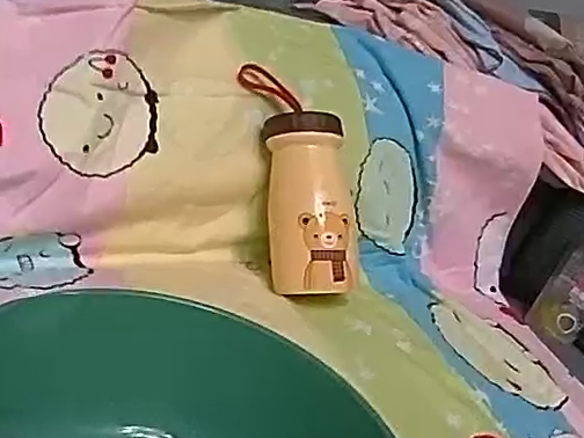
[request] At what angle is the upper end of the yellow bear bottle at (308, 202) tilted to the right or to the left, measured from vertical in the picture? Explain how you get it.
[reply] Ends: upper (300, 108); lower (313, 297)
Result: left by 4°
